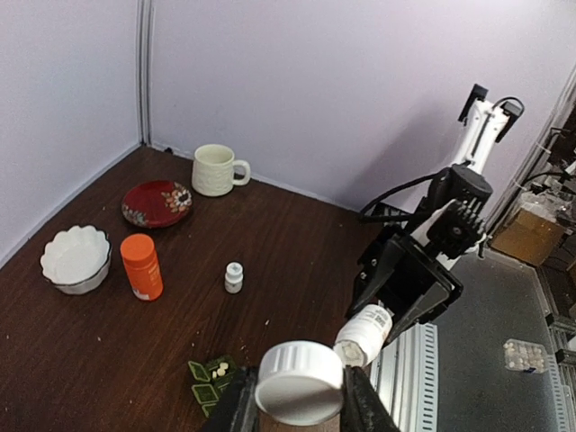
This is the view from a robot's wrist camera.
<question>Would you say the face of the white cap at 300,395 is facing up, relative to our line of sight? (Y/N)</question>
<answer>N</answer>
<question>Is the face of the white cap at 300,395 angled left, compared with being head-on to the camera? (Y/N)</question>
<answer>Y</answer>
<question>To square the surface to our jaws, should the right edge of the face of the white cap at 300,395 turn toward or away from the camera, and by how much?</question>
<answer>Turn it 6 degrees away from the camera.</answer>
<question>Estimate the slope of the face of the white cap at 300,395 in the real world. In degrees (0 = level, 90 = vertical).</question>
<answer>68 degrees.</answer>
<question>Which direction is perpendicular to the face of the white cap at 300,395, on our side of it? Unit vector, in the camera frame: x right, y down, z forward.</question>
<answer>(-0.14, 0.28, -0.95)</answer>
